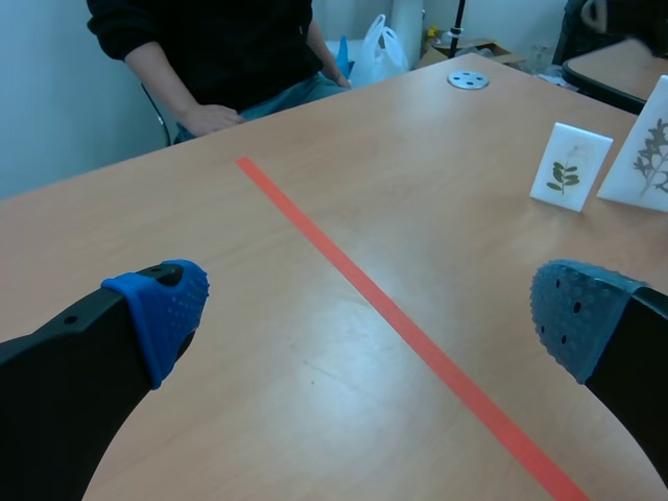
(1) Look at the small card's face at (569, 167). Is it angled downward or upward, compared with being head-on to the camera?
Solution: downward
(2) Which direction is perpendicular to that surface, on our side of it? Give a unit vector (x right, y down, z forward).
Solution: x=-0.52, y=0.58, z=-0.63
